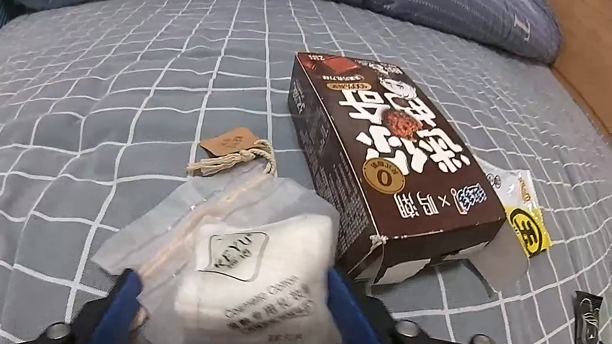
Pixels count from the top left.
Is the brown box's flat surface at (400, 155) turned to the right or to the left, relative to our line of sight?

to the right

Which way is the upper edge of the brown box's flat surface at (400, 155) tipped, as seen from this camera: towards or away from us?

away from us

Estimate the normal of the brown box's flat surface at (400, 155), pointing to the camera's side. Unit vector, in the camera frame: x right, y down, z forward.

x=0.20, y=-0.66, z=-0.73

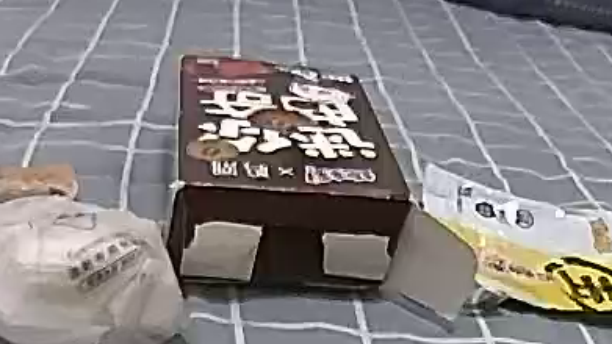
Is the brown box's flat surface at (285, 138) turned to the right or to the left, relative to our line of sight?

to the right

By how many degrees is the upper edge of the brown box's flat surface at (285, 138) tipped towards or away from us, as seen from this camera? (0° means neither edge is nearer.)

66° away from us

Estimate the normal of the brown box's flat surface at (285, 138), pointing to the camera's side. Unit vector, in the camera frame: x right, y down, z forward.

x=0.16, y=-0.89, z=-0.43

